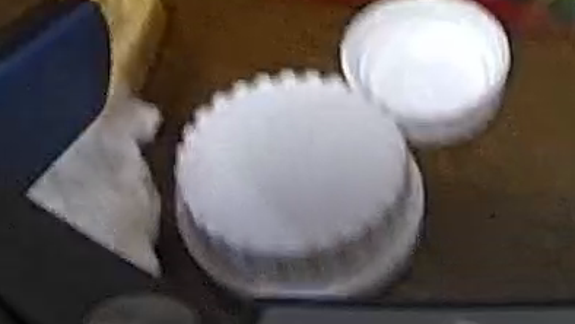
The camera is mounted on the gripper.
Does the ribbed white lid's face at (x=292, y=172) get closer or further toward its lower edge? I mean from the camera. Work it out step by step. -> Normal (right, down, forward): (-0.09, -0.58, -0.81)
Result: closer
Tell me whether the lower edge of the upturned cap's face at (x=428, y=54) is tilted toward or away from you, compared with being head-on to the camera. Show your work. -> Normal (right, down, forward): (-0.14, -0.51, -0.85)
Result: toward
